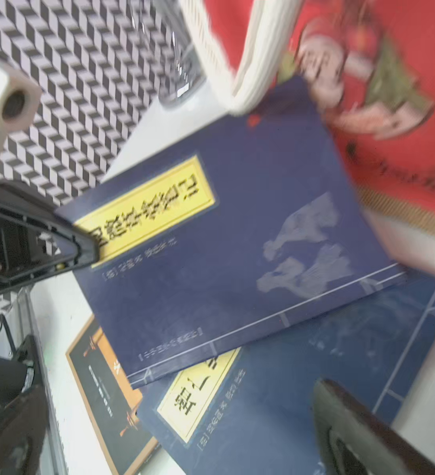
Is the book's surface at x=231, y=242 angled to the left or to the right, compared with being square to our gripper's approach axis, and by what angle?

11° left

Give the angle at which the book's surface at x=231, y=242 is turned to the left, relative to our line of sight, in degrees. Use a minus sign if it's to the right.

-6

